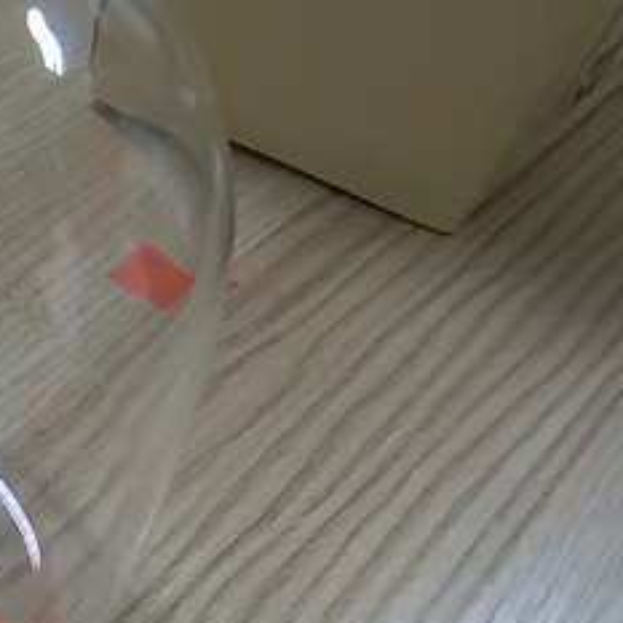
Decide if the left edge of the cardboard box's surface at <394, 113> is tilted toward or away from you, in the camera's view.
Away
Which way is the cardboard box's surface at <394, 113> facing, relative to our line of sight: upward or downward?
Down
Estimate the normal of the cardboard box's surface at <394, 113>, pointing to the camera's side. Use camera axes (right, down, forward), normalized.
x=-0.40, y=0.34, z=-0.85
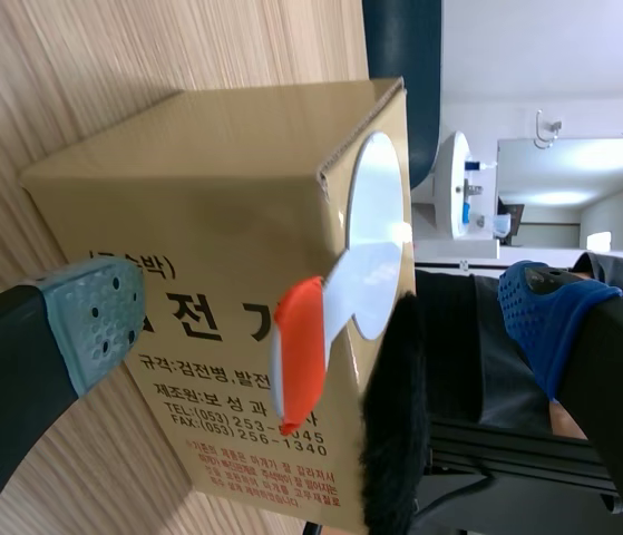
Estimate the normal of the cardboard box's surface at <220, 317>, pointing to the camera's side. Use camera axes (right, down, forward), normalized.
x=-0.36, y=0.55, z=-0.75
